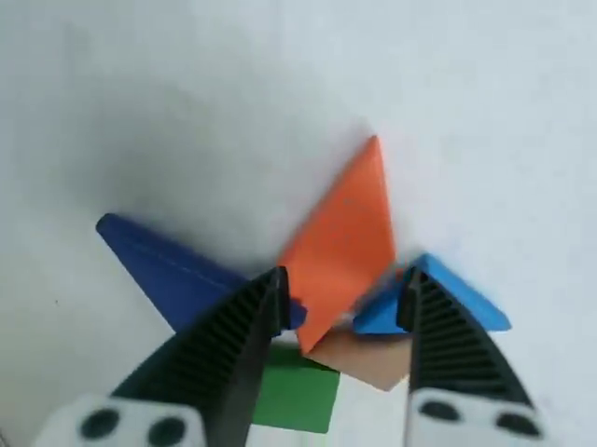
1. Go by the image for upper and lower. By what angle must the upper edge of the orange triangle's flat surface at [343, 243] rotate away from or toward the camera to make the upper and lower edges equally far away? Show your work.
Normal (right, down, forward): x=-0.08, y=0.47, z=-0.88
Result: turn it 31° away from the camera
